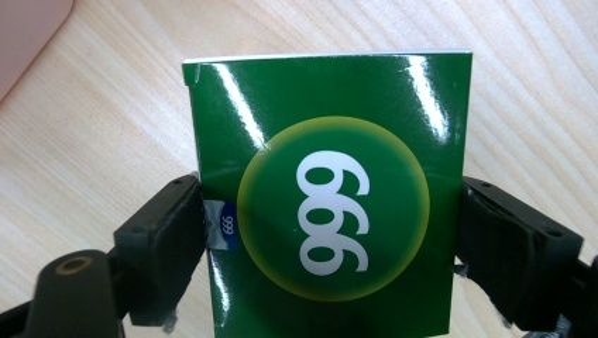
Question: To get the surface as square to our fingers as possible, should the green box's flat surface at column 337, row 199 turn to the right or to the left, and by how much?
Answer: turn it to the right by 2 degrees

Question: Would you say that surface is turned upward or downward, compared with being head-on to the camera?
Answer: downward

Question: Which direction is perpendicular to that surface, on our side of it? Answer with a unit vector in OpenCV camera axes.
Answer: [-0.02, 0.20, -0.98]

